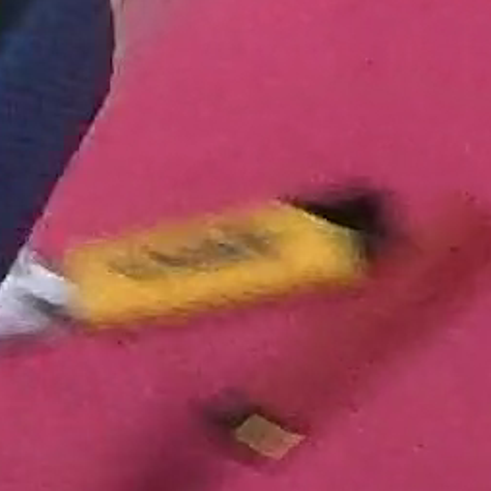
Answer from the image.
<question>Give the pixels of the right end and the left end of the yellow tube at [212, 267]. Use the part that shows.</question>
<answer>[366, 235] and [58, 292]</answer>
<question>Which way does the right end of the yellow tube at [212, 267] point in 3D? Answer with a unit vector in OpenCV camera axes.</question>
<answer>(0.94, -0.23, -0.24)</answer>
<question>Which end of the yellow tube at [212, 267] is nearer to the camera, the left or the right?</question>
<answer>The right end</answer>
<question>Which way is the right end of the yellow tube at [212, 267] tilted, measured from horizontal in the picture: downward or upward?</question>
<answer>Upward</answer>
